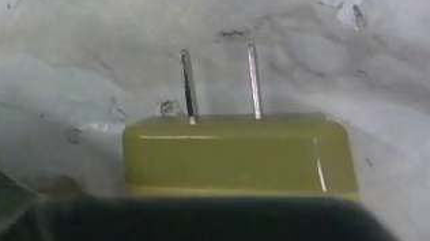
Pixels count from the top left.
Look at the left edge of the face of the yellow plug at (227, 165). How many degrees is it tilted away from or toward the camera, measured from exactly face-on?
away by 5 deg
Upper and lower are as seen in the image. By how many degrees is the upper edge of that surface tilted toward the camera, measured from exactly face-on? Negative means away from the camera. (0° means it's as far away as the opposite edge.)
6
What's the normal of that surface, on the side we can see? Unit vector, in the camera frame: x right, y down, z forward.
x=-0.10, y=0.04, z=-0.99
